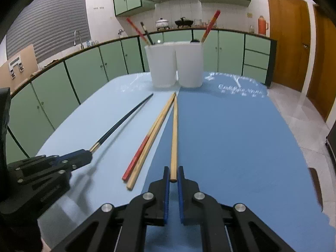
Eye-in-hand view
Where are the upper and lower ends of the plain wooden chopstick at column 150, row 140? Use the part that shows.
column 175, row 92 and column 128, row 189
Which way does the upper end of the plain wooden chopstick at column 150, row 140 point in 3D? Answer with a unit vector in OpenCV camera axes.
x=0.26, y=-0.62, z=0.74
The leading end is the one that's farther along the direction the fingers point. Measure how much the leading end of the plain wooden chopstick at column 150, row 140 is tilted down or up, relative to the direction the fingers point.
up by 30 deg
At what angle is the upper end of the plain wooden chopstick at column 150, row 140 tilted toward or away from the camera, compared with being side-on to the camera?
away from the camera by 47 deg
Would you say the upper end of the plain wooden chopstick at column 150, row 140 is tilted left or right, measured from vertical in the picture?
right
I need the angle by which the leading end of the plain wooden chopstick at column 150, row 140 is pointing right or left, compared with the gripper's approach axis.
right by 16 deg
